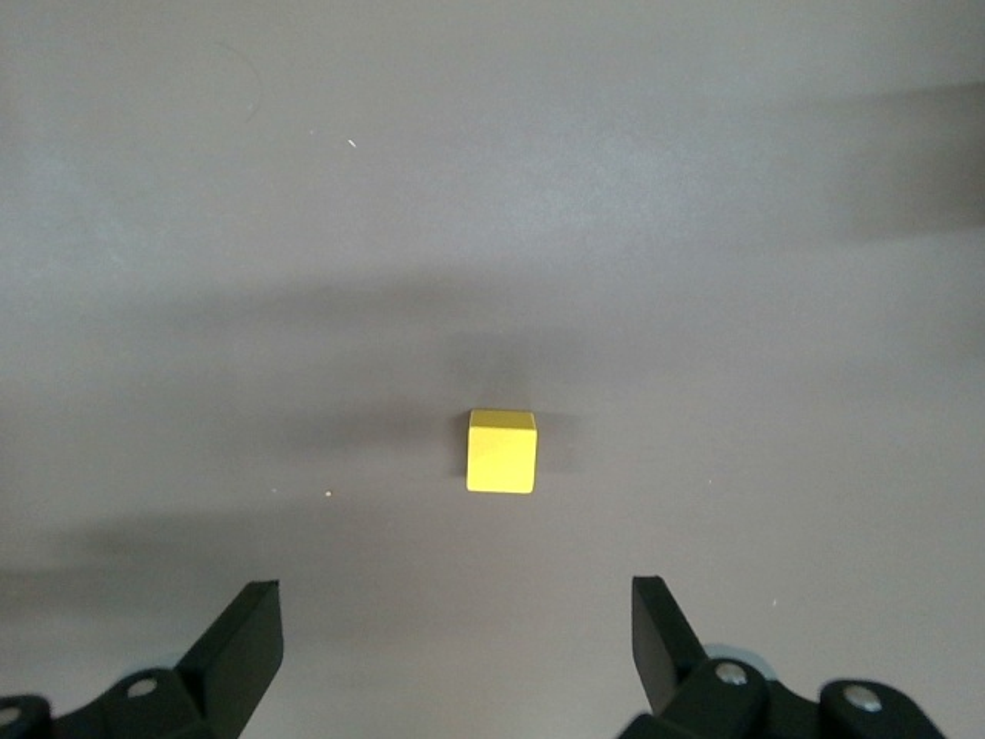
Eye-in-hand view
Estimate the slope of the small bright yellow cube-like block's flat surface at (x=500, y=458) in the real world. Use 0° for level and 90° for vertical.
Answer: 5°
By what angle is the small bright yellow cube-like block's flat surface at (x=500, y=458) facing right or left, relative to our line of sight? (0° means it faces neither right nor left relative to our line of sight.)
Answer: left by 6°
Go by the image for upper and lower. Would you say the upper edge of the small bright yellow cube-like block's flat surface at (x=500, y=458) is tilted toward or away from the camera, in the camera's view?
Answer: toward
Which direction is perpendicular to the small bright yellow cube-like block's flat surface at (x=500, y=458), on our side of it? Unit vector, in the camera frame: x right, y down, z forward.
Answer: (-0.11, 0.19, -0.98)
